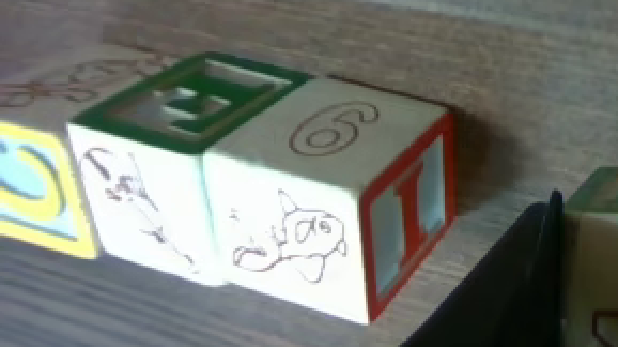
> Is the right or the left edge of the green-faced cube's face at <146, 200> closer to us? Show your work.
Normal (right, down, forward): (-0.60, 0.53, -0.59)
Result: right
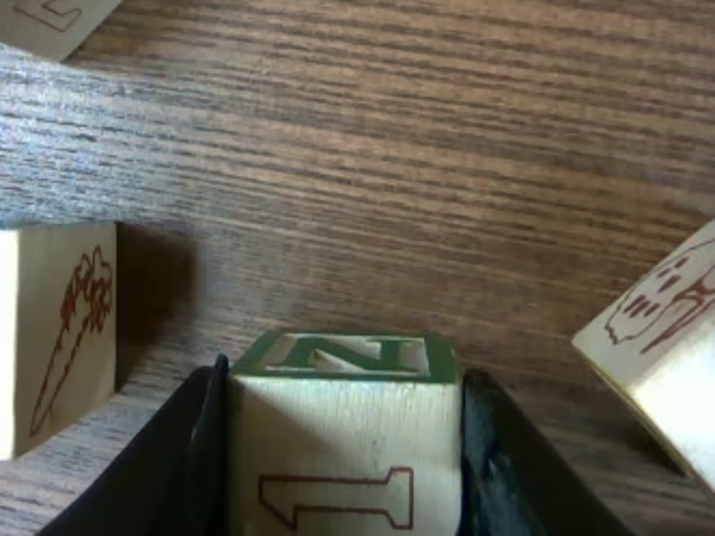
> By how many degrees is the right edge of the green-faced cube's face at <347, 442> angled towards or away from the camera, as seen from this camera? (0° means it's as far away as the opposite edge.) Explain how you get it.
Normal (right, down, forward): (-0.07, 0.14, -0.99)
Result: towards by 5°
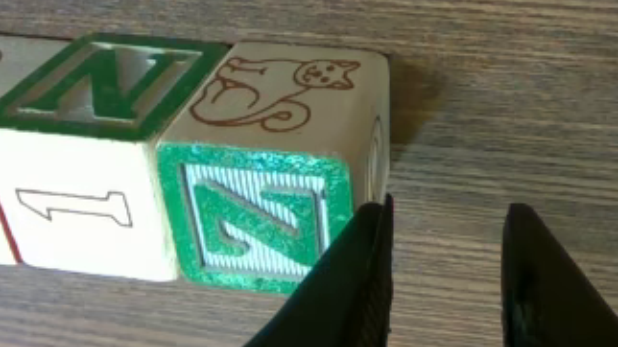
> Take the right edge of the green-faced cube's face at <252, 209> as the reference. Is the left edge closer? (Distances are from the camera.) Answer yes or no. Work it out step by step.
Normal (right, down, forward): (-0.29, 0.59, -0.75)
Result: no
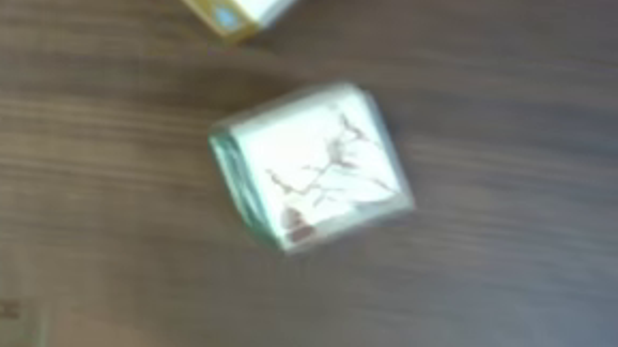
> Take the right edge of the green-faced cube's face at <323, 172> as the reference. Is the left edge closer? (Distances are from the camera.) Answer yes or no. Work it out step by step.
Normal (right, down, forward): (0.31, 0.10, -0.95)
Result: yes
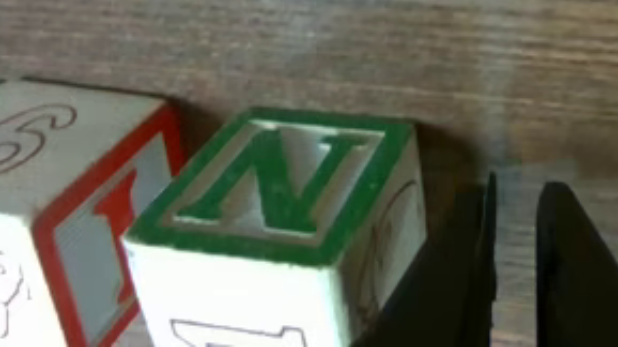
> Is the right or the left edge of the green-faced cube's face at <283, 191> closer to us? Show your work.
Normal (right, down, forward): (-0.15, -0.79, -0.59)
Result: right
